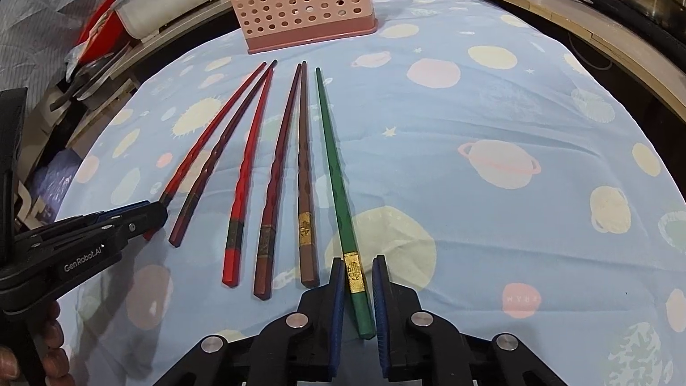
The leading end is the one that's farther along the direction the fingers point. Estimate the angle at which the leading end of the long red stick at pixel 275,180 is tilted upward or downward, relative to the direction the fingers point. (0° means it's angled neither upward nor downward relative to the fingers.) Up by 37 degrees
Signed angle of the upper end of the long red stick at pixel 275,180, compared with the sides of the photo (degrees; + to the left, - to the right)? -9
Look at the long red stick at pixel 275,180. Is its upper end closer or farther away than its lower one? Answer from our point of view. Farther away
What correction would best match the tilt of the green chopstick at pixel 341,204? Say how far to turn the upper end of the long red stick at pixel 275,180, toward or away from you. Turn it away from me by 3 degrees
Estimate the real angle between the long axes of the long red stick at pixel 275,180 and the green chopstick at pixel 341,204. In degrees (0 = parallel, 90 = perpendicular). 6 degrees
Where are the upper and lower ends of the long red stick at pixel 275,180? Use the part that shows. 299,63 and 261,299
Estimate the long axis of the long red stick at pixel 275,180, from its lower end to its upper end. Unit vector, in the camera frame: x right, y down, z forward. [-0.04, -0.77, 0.63]
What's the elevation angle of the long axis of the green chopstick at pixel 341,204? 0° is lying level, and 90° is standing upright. 1 degree
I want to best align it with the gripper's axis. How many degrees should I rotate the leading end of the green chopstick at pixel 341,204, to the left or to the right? Turn it right by 13 degrees
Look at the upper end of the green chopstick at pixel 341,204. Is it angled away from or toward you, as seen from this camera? Away
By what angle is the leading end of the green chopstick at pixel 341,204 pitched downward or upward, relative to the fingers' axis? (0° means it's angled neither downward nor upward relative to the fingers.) Up by 36 degrees
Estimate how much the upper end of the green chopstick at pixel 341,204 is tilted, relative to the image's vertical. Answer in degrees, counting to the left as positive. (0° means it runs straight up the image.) 11
